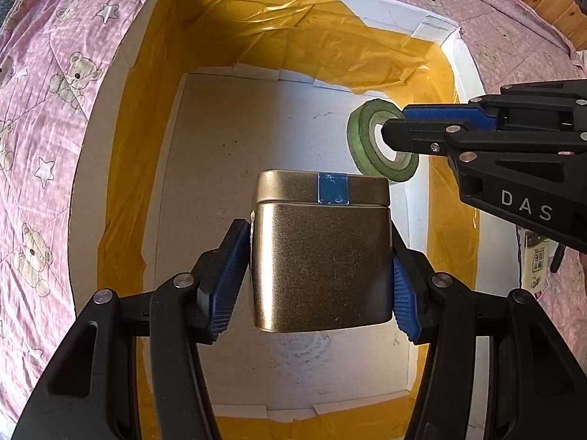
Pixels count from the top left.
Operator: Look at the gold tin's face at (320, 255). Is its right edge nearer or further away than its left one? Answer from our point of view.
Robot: further away
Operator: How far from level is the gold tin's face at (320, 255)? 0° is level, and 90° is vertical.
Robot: 2°
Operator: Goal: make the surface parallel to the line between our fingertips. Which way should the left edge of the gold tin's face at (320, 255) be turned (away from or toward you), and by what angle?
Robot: turn it away from me by 13°
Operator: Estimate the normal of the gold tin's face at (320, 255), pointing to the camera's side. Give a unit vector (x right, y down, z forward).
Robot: x=0.17, y=-0.07, z=-0.98
